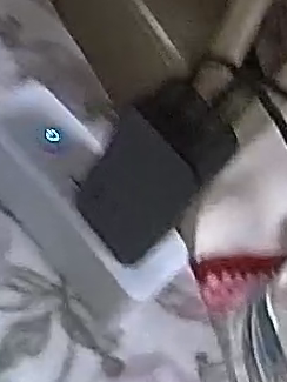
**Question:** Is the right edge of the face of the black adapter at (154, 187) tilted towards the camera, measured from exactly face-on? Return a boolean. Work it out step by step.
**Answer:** Normal (right, down, forward): x=-0.54, y=0.43, z=-0.72
Result: true

